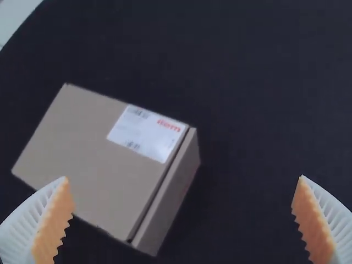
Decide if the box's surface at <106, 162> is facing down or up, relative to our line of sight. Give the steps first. Normal (right, down, forward): (-0.15, -0.44, -0.88)
Result: Up
